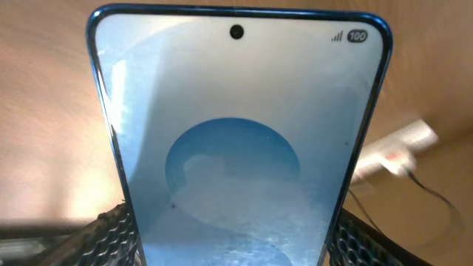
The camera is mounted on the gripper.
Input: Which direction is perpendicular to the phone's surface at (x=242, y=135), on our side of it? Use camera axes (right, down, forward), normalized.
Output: (-0.03, 0.46, -0.89)
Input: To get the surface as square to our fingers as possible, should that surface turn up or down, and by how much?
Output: Turn it 2 degrees up.
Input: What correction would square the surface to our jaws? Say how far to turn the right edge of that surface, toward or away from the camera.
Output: Turn it 2 degrees away from the camera.
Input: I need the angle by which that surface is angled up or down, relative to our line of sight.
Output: 28 degrees down.
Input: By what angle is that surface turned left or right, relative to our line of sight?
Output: 1 degree left.
